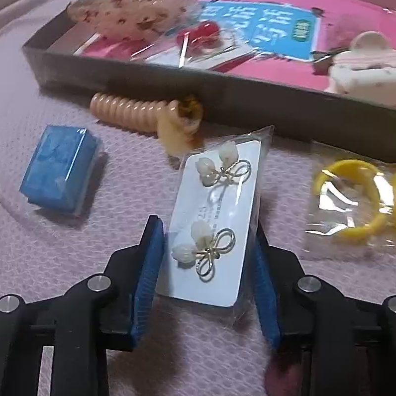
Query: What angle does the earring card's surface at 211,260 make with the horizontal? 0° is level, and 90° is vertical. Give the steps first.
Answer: Normal (right, down, forward): x=-0.43, y=-0.36, z=-0.82
Up: x=-0.11, y=-0.50, z=-0.86
Result: 20°.
